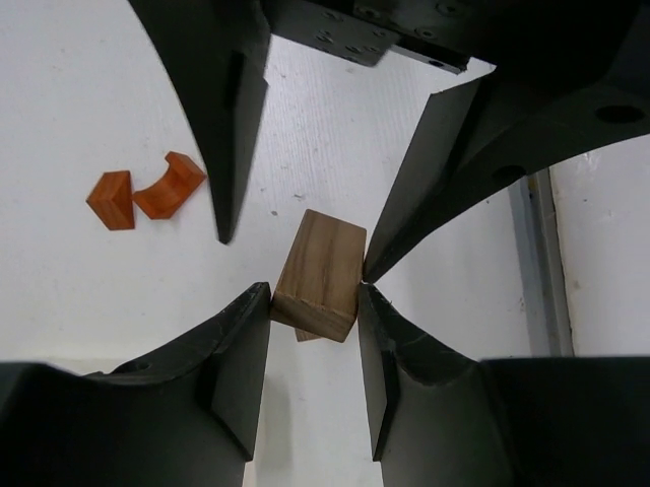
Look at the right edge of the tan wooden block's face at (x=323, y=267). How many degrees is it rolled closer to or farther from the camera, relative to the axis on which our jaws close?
16 deg farther
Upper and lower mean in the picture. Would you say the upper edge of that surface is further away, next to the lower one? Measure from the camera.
yes
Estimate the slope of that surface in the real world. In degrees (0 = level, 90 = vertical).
61 deg
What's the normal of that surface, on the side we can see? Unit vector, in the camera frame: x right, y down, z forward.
(0.26, -0.75, -0.60)
